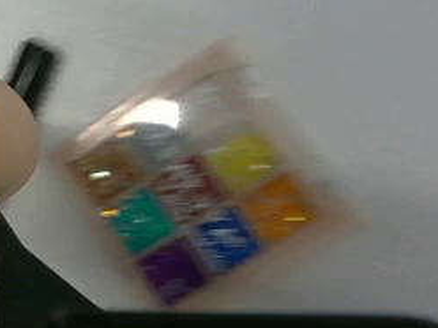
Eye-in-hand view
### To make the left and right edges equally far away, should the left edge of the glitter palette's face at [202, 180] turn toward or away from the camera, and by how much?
Turn it away from the camera by 6 degrees.

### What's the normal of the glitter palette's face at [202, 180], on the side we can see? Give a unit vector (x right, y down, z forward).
(0.12, -0.02, -0.99)

